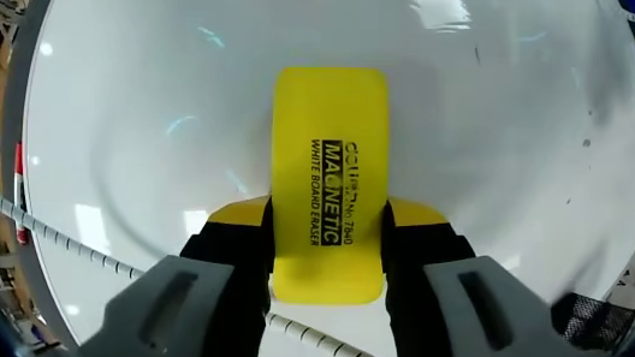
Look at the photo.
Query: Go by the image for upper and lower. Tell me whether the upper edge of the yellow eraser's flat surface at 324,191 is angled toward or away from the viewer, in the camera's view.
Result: toward
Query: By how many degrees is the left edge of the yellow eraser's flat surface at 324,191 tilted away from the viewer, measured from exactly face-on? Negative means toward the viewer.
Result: -1
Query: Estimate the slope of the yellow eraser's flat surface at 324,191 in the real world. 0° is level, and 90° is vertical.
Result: 5°
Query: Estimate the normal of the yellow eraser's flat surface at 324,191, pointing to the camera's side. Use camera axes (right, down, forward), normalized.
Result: x=0.00, y=0.15, z=-0.99
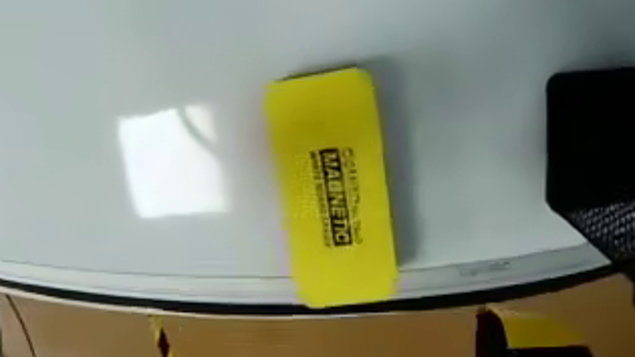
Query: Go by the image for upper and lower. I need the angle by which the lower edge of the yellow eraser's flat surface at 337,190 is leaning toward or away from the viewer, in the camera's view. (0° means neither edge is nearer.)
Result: 17° away
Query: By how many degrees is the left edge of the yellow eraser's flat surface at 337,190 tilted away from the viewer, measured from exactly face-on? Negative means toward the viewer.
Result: 4
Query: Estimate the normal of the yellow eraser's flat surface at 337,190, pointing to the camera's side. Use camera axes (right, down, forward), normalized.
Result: x=-0.11, y=0.26, z=-0.96
